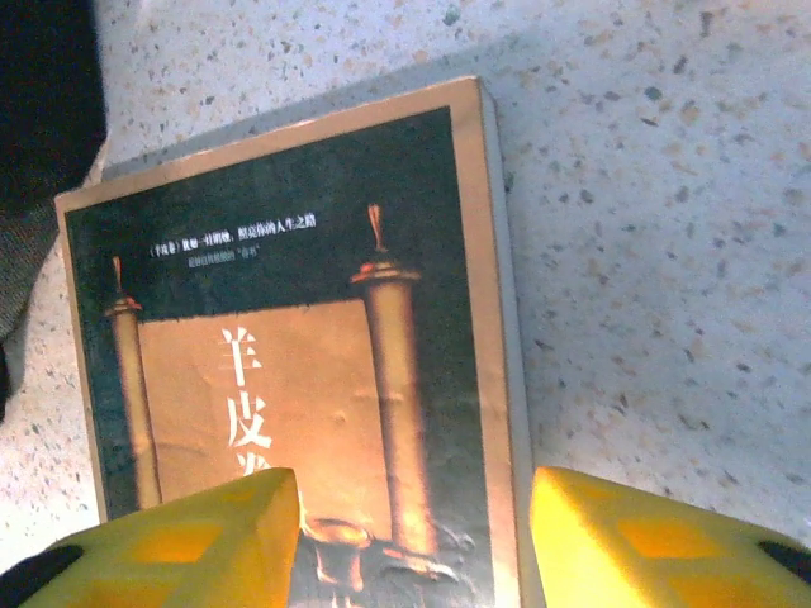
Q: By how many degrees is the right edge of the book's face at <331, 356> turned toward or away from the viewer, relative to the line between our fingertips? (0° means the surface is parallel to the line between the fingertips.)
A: 22 degrees toward
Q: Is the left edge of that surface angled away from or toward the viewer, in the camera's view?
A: away
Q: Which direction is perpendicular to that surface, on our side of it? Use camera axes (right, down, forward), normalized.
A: x=-0.40, y=0.06, z=-0.92
